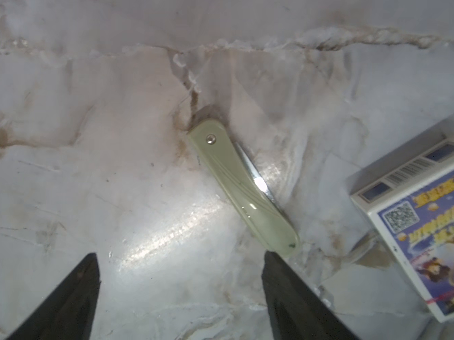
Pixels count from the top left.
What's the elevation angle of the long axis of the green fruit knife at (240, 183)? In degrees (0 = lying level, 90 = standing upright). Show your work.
Ends: upper (200, 122); lower (288, 256)
Axis, lower to upper (right, down, forward): (-0.54, -0.77, -0.35)
Up: (0.08, 0.40, -0.91)
Result: 2°
